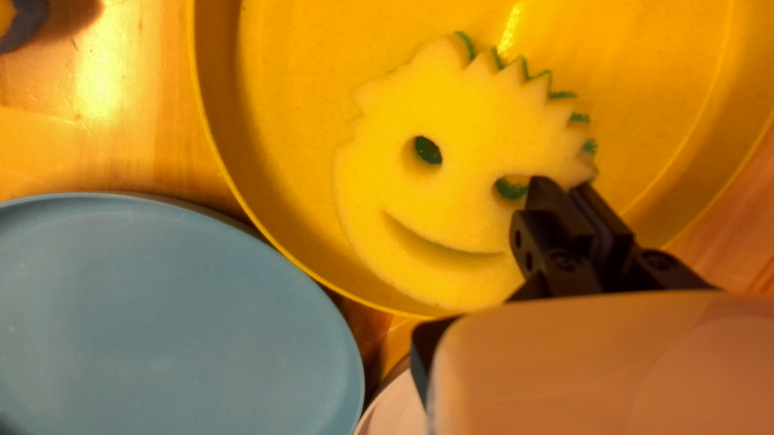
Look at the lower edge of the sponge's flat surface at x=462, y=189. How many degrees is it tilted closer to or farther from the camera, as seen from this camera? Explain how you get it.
Normal (right, down, forward): x=-0.23, y=0.34, z=-0.91
Result: farther from the camera by 16 degrees
